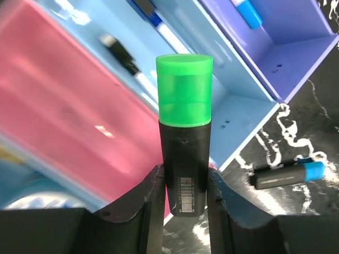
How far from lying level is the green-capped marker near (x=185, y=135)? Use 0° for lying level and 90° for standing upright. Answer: 13°
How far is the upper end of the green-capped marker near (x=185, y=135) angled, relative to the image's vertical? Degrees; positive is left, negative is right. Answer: 1
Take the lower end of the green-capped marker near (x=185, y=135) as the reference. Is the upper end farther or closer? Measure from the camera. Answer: Closer
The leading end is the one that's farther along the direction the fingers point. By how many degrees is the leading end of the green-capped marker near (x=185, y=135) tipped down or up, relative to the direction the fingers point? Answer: 73° up
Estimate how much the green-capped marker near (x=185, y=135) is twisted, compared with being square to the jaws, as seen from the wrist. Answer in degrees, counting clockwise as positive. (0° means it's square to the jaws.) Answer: -1
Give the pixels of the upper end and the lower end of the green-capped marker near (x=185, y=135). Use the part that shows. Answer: (x=183, y=54) and (x=186, y=216)
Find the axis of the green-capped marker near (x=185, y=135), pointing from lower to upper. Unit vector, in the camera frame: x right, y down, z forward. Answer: (-0.05, -0.87, -0.49)
